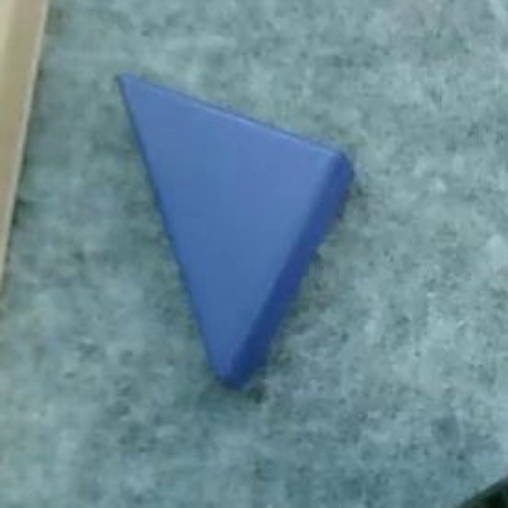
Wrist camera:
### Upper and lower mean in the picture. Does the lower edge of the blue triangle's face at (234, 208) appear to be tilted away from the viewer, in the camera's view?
No

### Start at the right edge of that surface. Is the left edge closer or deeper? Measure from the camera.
Deeper

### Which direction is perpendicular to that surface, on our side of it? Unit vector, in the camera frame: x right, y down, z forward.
x=-0.41, y=-0.32, z=-0.86

